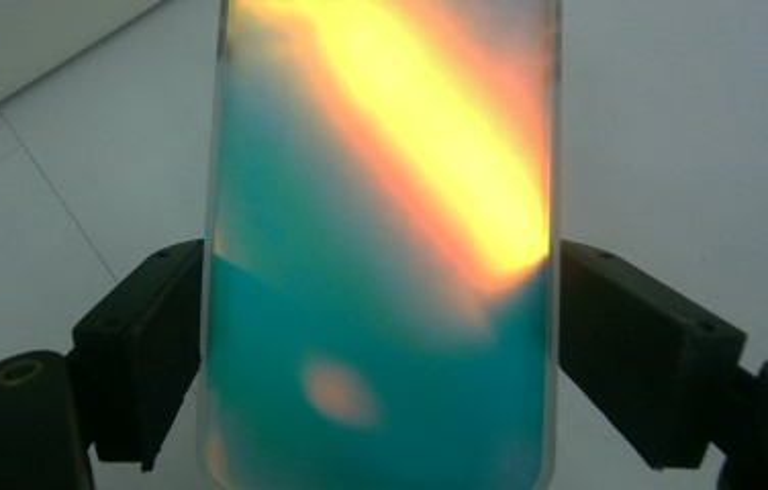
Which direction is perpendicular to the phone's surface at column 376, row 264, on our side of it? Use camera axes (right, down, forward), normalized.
[0.10, -0.07, -0.99]
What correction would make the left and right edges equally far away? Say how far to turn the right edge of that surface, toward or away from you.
Turn it 5 deg toward me.
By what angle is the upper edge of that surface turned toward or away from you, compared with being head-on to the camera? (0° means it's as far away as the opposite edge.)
1 deg away.
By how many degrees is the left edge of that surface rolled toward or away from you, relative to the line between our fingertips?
1 deg away.
